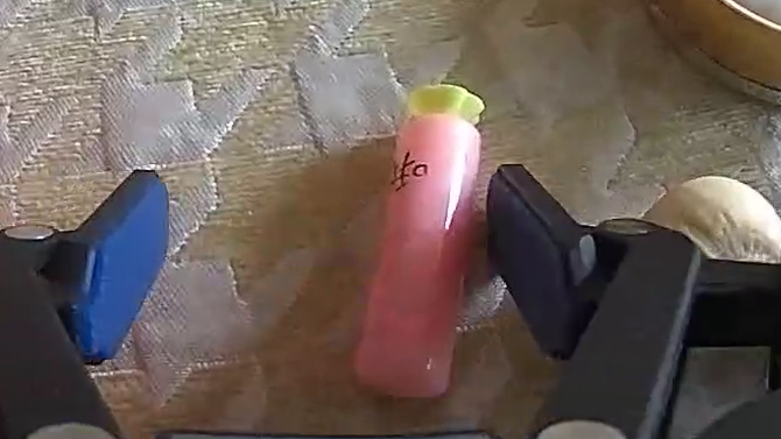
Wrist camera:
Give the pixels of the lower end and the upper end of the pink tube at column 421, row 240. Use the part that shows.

column 399, row 396 and column 441, row 83

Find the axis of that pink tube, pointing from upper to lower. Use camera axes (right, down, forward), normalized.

(-0.14, 0.94, -0.32)

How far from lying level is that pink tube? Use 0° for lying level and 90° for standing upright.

7°

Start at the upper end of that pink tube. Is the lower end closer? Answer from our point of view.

yep

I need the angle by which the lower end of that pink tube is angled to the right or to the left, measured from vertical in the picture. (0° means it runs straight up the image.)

8° left

